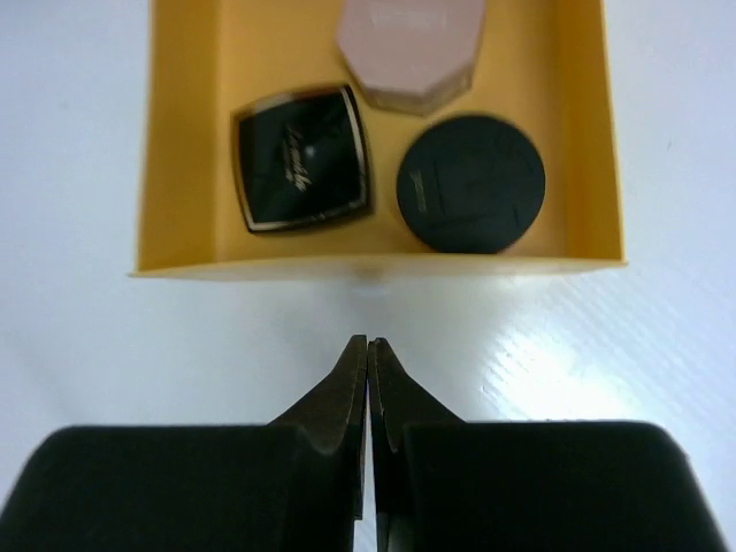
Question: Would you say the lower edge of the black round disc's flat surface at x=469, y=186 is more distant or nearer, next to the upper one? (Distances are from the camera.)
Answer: Nearer

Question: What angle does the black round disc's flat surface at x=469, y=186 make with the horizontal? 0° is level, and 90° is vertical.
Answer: 0 degrees

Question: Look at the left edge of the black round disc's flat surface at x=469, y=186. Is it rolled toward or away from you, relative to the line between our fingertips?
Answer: Away from me

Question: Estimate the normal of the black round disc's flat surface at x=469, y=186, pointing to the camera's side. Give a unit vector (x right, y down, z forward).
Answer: x=-0.19, y=-0.09, z=-0.98

